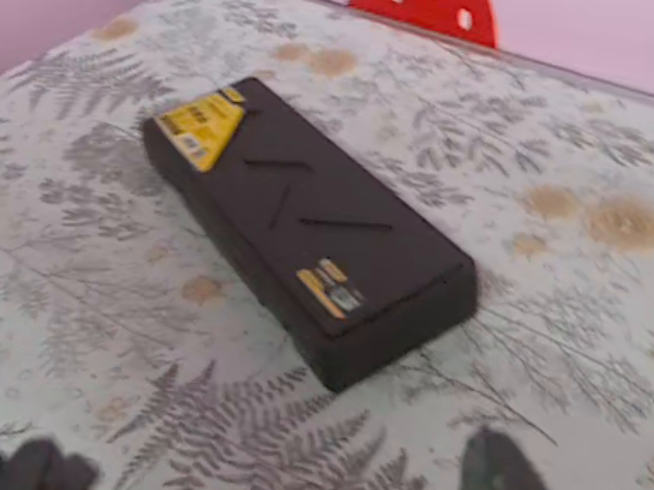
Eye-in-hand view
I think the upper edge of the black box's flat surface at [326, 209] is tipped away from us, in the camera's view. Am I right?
yes
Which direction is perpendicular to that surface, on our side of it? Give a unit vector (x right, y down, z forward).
x=-0.14, y=-0.79, z=-0.60
